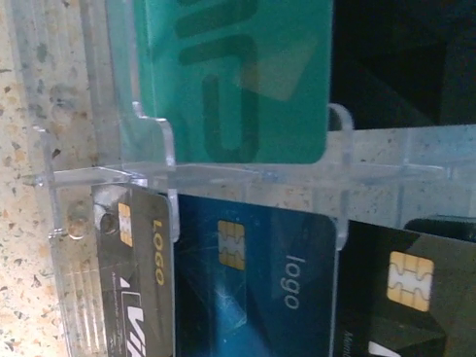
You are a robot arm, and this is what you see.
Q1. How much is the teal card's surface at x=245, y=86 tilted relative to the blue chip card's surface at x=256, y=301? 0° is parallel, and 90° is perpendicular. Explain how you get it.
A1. Normal (right, down, forward): x=-0.57, y=0.12, z=-0.82
Other normal: x=-0.60, y=0.11, z=-0.79
Result: 2 degrees

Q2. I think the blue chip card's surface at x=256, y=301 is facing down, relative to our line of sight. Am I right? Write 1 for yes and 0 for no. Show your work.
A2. Normal (right, down, forward): x=-0.60, y=0.11, z=-0.79
Result: 1

